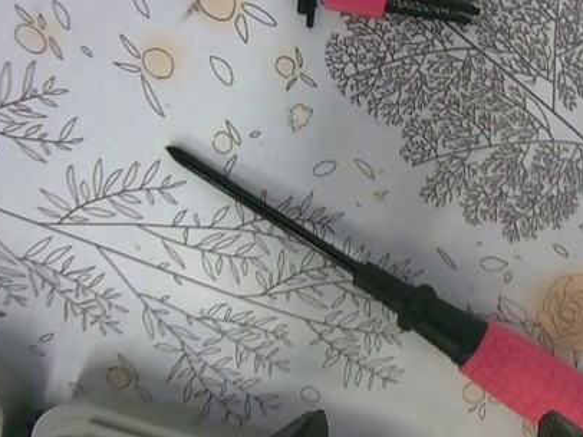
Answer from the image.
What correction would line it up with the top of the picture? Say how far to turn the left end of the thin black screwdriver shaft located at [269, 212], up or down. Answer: Turn it down by 32°
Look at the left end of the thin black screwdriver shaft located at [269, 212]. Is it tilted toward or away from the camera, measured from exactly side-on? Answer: Away
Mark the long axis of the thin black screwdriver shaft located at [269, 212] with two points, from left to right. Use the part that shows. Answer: [166, 147] and [359, 270]
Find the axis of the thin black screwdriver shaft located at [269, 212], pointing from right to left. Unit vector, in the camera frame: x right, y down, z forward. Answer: (-0.84, -0.53, 0.10)
